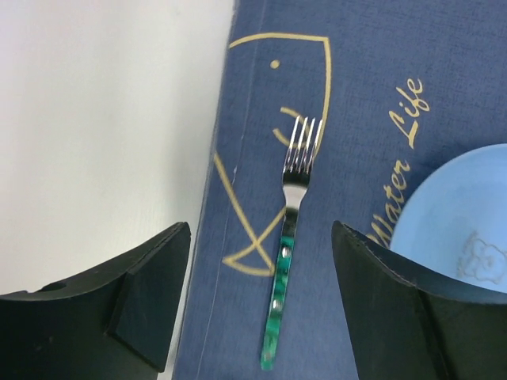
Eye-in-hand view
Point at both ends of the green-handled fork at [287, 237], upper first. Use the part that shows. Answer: [305, 117] and [267, 370]
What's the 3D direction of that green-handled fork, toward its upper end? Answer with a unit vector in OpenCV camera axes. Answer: x=0.15, y=-0.99, z=0.02
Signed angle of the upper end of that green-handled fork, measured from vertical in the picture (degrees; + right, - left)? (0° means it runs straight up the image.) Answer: 9
